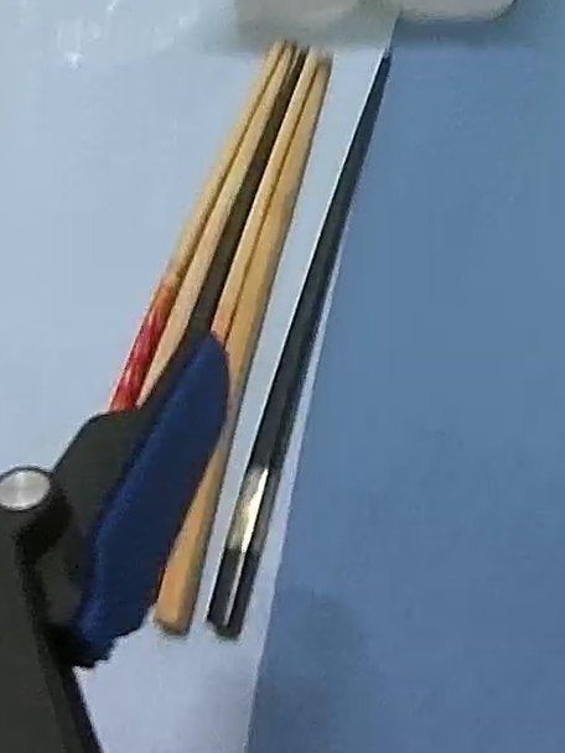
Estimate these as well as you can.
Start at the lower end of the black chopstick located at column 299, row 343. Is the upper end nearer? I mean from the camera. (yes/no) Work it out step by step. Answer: Ends: upper column 389, row 49; lower column 220, row 636
Axis, lower to upper (right, down, forward): (0.24, -0.80, 0.54)
Result: no
